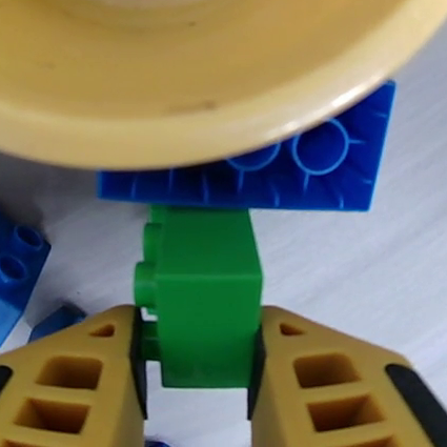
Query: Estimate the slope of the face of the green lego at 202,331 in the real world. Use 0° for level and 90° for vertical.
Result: 5°.
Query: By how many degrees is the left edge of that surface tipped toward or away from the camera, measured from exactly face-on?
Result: Toward by 1°.
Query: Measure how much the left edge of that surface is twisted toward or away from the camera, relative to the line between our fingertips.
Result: Away by 2°.
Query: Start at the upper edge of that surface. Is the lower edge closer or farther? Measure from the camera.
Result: Farther.
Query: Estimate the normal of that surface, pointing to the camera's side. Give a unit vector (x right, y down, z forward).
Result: (0.06, 0.43, -0.90)
